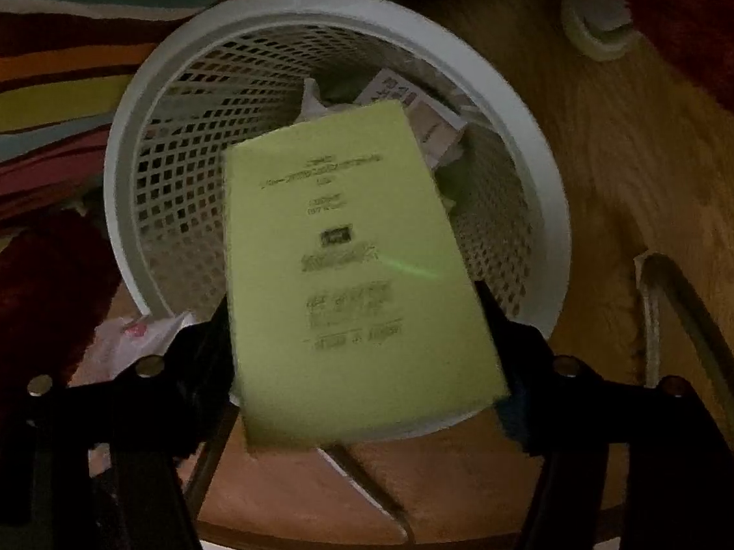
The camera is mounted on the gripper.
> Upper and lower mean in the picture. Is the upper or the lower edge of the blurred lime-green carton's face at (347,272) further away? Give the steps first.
Normal (right, down, forward): [-0.08, -0.36, -0.93]
Result: upper
